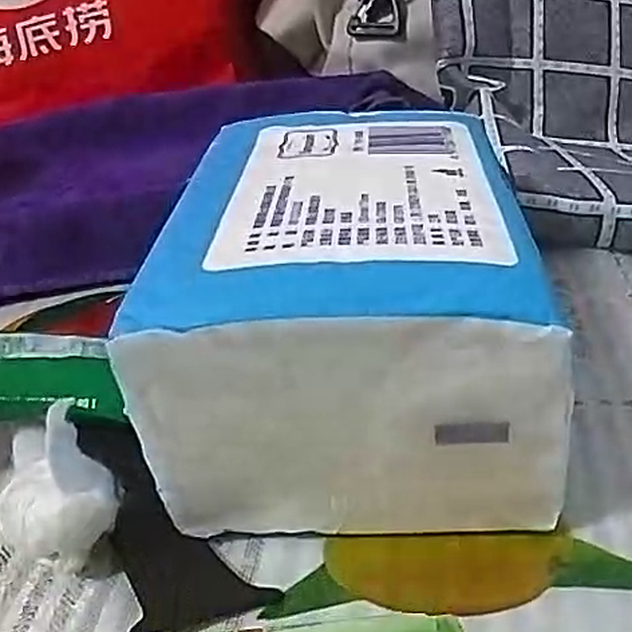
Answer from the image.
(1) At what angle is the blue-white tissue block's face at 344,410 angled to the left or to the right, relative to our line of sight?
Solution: Left by 2 degrees.
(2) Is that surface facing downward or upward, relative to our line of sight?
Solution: Down.
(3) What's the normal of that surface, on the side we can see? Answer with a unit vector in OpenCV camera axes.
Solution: (-0.05, 0.48, -0.88)
